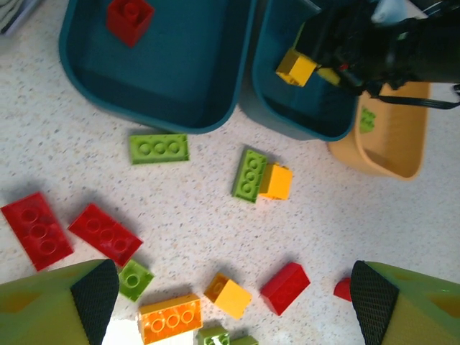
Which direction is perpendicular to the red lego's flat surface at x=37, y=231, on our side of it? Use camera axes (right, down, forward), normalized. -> [0.50, -0.10, -0.86]
